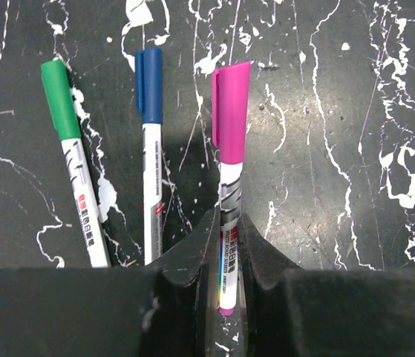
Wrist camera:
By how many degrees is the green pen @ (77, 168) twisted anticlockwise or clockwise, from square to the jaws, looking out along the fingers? 14 degrees anticlockwise.
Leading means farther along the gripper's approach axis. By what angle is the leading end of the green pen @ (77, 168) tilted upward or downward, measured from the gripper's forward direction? 48 degrees up.
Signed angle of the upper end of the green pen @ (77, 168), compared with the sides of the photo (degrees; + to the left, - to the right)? 14
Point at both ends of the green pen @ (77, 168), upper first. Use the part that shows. (51, 60) and (102, 268)
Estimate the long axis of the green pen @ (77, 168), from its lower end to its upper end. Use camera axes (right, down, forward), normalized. (-0.18, -0.98, -0.11)
